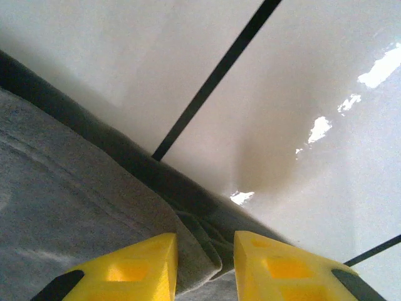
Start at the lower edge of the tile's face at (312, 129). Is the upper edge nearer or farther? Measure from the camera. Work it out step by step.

Normal (right, down, forward): [-0.16, 0.50, -0.85]
Result: nearer

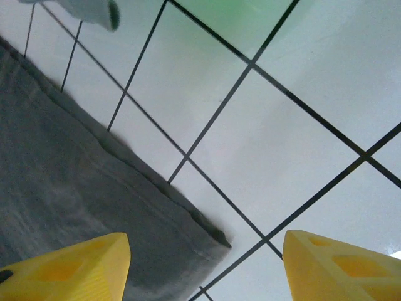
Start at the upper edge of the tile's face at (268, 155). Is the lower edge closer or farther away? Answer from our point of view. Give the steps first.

Normal (right, down, forward): [-0.53, 0.18, -0.83]
Result: farther away

